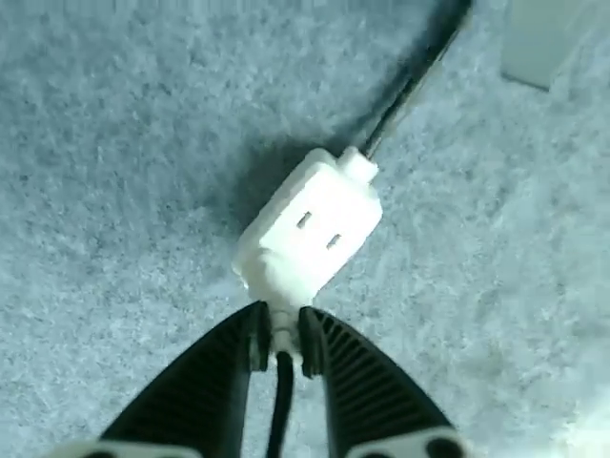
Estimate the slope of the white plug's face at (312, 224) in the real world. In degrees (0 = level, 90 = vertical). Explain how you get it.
Normal (right, down, forward): x=-0.02, y=0.39, z=-0.92
Up: x=-0.10, y=0.43, z=-0.90
Result: 5°
